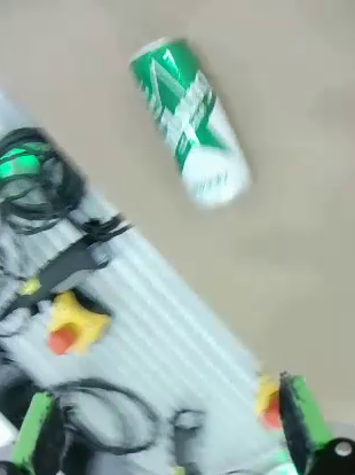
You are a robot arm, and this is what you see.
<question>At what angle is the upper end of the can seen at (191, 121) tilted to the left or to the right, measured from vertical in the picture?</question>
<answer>To the left by 26 degrees</answer>
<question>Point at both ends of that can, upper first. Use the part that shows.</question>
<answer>(151, 43) and (228, 201)</answer>
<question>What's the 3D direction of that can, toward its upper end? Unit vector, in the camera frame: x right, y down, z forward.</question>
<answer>[-0.43, -0.89, -0.16]</answer>
